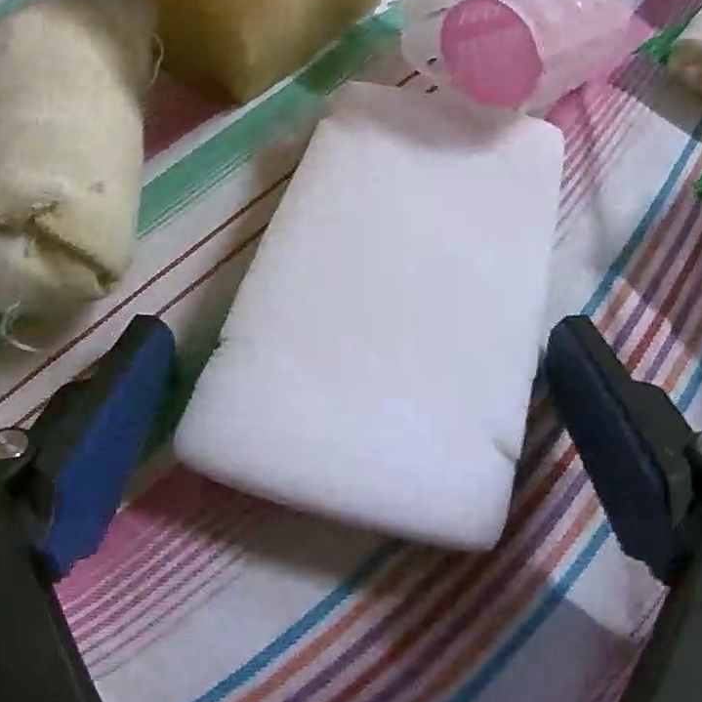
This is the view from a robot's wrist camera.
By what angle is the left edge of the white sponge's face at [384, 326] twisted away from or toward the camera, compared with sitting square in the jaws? 1° away.
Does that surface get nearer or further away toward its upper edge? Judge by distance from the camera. Further away.
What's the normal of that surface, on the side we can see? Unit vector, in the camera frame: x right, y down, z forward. x=-0.01, y=-0.35, z=-0.94
